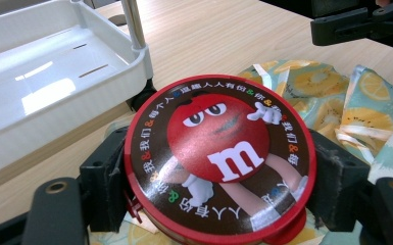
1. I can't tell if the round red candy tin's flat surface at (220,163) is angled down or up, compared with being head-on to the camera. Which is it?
Up.
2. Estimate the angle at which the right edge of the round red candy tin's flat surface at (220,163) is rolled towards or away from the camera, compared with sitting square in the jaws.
1° towards.
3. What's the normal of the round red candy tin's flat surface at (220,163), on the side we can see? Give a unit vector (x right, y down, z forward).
(-0.01, -0.57, -0.82)
